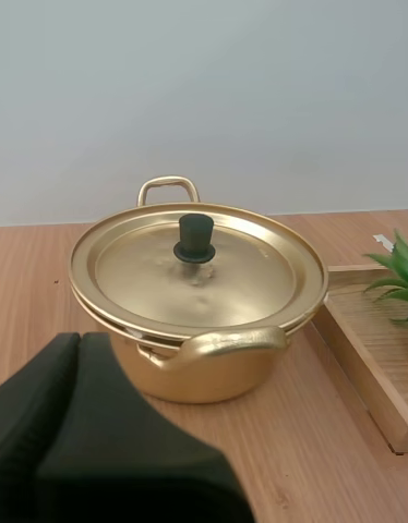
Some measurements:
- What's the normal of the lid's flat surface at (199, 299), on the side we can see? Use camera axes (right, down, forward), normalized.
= x=0.06, y=-0.85, z=-0.52
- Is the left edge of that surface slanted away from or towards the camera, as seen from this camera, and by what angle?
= 6 degrees towards
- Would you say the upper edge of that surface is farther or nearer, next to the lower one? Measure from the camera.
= Farther
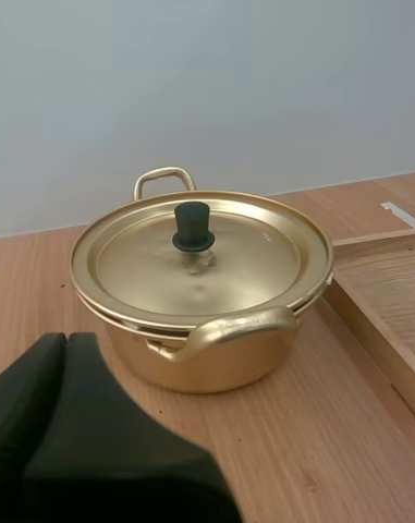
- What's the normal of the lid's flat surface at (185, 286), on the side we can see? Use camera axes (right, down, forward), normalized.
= x=-0.05, y=-0.84, z=-0.55
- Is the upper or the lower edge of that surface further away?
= Upper
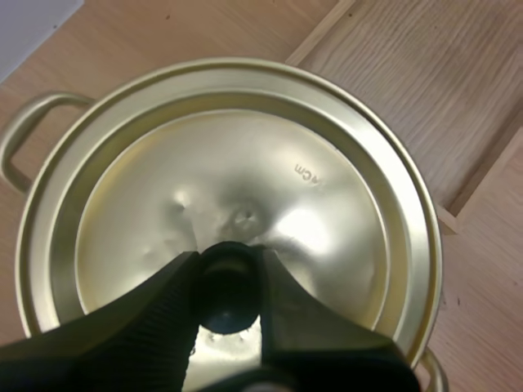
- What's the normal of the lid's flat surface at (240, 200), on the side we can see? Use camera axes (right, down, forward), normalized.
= x=0.00, y=0.04, z=-1.00
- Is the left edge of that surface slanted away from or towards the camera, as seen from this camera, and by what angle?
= 4 degrees away
